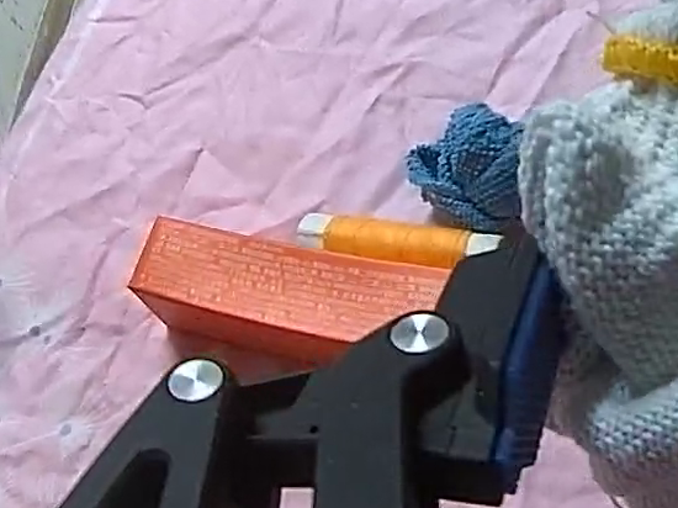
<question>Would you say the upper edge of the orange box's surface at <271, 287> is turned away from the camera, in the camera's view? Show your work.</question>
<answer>Normal (right, down, forward): [-0.32, -0.46, -0.83]
Result: yes</answer>
